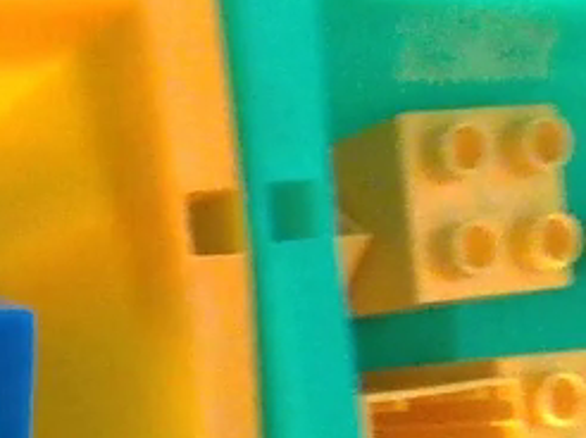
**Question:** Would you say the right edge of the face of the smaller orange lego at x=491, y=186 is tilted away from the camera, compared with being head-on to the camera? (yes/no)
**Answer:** Yes

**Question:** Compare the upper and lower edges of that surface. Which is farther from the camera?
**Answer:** Upper

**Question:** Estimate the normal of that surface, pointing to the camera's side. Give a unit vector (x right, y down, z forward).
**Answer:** [0.60, -0.17, -0.78]

